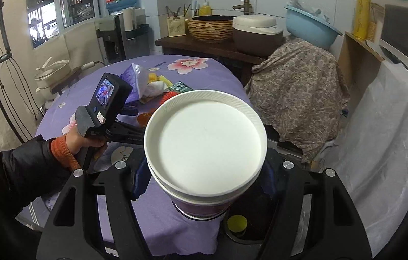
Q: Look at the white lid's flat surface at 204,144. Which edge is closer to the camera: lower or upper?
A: Lower.
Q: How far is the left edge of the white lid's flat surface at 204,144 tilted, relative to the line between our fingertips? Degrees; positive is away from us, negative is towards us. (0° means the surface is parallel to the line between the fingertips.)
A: -5
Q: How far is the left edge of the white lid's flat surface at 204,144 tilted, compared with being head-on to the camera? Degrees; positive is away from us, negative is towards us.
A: -6
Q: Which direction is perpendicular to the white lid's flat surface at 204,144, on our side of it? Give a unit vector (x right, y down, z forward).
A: [0.09, -0.48, -0.87]
